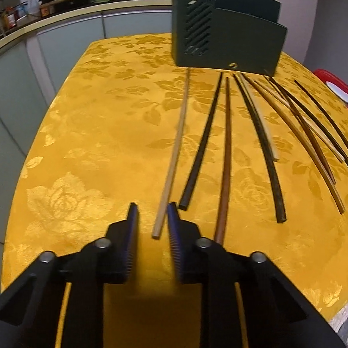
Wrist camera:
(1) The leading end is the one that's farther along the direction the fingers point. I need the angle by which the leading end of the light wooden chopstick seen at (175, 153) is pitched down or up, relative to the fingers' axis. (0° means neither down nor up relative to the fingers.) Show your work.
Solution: Ends: upper (190, 68); lower (155, 238)
Axis, lower to upper (right, down, forward): [0.16, -0.81, 0.56]
Fingers: [-0.13, -0.31, 0.94]
Result: 39° up
